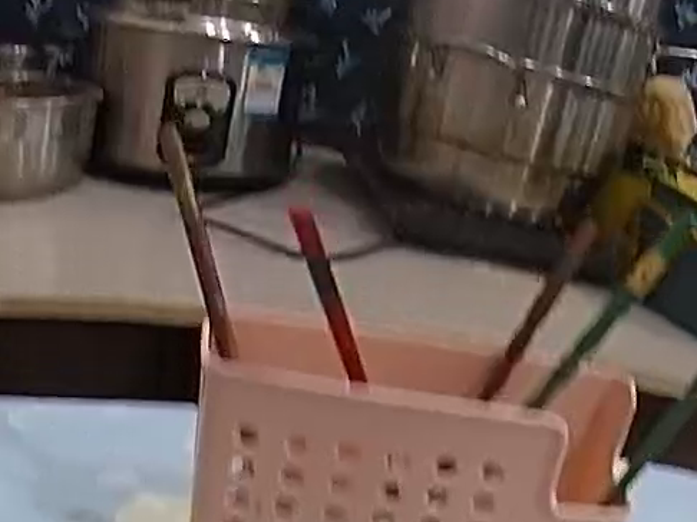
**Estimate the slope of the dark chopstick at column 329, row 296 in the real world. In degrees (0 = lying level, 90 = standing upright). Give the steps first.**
Ends: lower column 360, row 387; upper column 297, row 205
Axis, upper to lower (right, down, forward): x=0.25, y=0.82, z=0.52
Up: x=0.18, y=-0.94, z=-0.30
Result: 61 deg.

